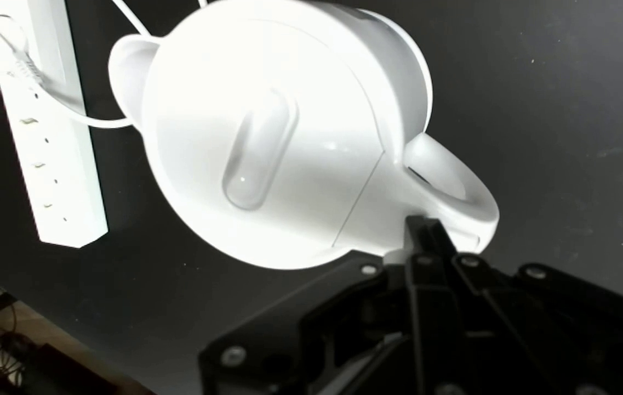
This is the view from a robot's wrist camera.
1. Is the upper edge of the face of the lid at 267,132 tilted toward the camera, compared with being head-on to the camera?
Yes.
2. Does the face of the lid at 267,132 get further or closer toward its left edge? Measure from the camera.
Further.
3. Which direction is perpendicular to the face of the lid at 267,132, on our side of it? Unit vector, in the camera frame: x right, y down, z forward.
[-0.20, 0.30, -0.93]
